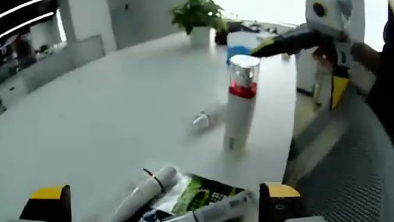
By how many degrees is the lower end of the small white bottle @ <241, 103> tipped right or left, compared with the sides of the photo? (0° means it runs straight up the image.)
7 degrees left.
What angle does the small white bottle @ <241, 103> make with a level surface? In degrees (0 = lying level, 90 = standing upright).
85 degrees.
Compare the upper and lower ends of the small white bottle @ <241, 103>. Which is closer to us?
Upper.
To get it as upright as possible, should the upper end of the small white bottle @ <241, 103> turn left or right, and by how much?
0 degrees.
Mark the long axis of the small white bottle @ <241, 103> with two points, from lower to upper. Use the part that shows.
<232, 151> and <245, 55>
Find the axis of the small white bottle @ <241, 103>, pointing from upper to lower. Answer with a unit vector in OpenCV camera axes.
[0.00, 0.87, 0.50]
